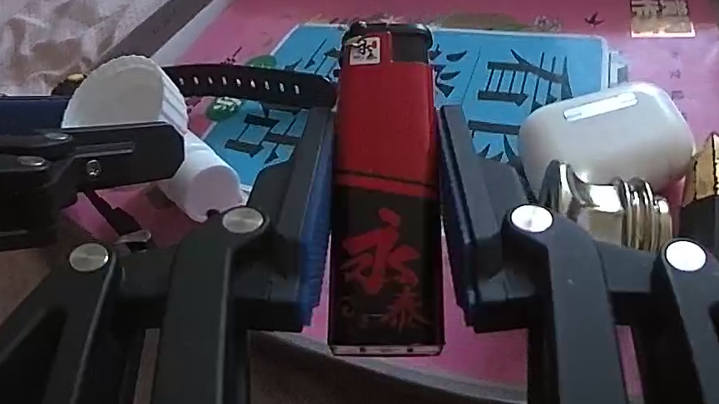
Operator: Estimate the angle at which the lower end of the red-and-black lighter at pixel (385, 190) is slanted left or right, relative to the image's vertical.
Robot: left by 1°
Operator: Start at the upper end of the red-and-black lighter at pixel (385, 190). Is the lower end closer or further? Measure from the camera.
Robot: closer
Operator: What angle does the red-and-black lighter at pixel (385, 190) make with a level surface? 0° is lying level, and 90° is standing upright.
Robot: 18°
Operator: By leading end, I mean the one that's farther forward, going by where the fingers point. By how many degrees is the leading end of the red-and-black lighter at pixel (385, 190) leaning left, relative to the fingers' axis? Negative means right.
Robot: -1
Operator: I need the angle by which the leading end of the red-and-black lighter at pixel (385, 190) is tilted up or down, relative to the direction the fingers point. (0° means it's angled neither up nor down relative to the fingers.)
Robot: up by 37°
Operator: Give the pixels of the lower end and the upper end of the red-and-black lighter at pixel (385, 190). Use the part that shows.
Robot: (382, 355) and (387, 23)
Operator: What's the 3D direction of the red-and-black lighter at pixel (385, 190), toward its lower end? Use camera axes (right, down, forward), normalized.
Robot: [-0.04, 0.97, -0.26]
